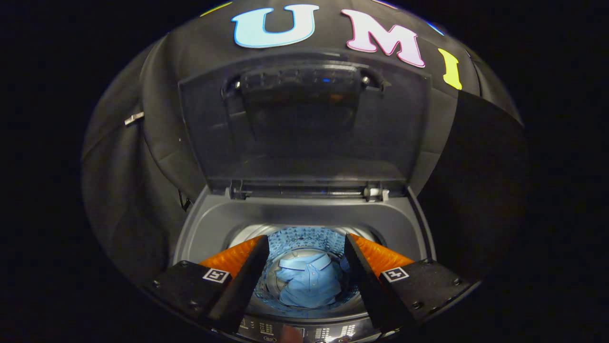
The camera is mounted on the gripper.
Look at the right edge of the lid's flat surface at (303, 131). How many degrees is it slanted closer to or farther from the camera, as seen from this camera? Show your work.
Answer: Normal (right, down, forward): (-0.03, 0.55, -0.84)
Result: 2° closer.
